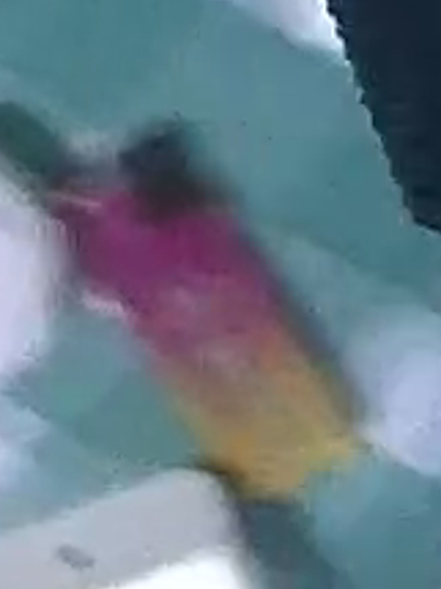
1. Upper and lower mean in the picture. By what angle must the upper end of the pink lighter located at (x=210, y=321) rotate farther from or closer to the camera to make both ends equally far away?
turn it 33 degrees farther from the camera
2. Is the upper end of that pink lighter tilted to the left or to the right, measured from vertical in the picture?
left
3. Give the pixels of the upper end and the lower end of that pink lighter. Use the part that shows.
(x=104, y=157) and (x=317, y=482)
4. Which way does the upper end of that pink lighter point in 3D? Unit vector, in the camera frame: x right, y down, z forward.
x=-0.45, y=-0.72, z=-0.52
